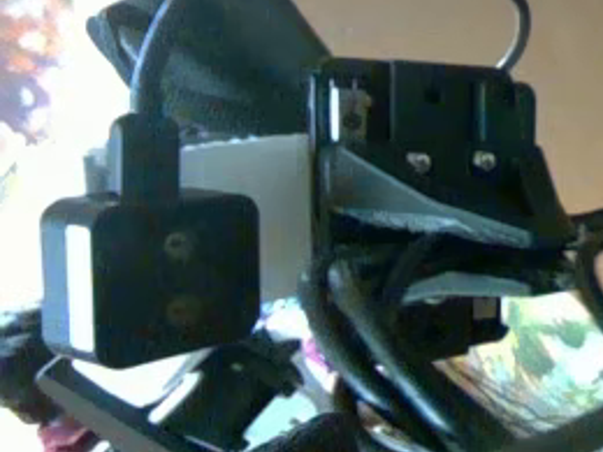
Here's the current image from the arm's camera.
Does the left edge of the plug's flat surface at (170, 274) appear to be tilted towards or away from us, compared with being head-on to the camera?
towards
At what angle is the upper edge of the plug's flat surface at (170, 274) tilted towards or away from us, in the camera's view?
towards by 4 degrees
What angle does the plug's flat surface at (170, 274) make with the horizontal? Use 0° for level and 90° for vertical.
61 degrees
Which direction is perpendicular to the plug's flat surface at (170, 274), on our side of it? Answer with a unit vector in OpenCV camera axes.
(0.54, 0.03, -0.84)
